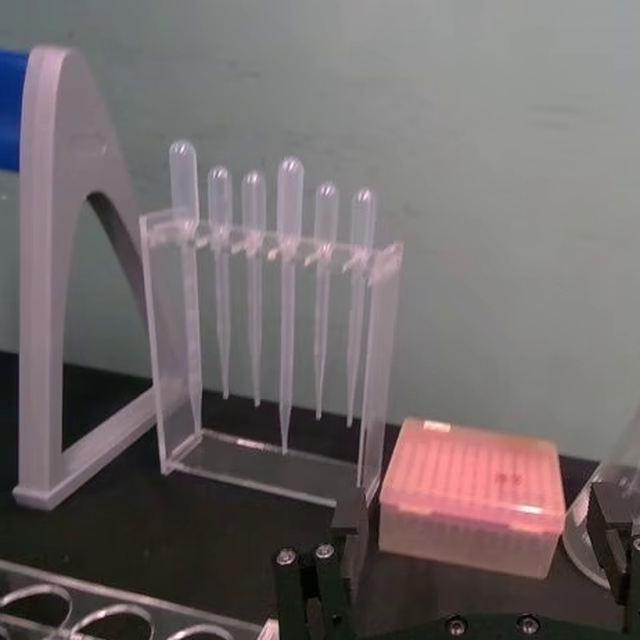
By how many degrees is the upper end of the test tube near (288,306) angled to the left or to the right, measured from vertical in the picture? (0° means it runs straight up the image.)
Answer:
to the right by 1°
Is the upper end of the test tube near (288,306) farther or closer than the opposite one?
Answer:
closer
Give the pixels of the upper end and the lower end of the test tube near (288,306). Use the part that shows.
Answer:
(291,157) and (285,453)
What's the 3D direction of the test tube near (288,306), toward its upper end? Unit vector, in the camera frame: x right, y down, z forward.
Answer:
[0.05, -0.90, -0.43]
